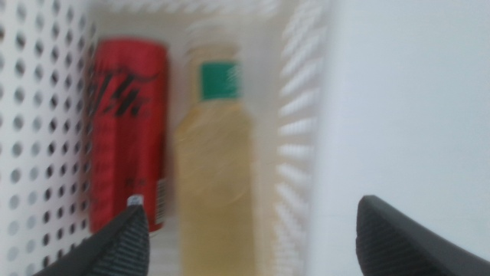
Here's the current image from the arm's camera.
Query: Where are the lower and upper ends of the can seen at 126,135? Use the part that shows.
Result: 123,232 and 128,37
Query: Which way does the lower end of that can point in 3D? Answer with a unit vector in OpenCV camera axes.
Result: [-0.02, 1.00, -0.01]
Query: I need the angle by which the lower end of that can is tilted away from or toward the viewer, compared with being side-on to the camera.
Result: 1 deg toward the viewer
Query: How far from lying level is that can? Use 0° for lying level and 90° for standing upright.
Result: 1 deg
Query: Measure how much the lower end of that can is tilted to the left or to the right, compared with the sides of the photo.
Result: 1 deg to the left
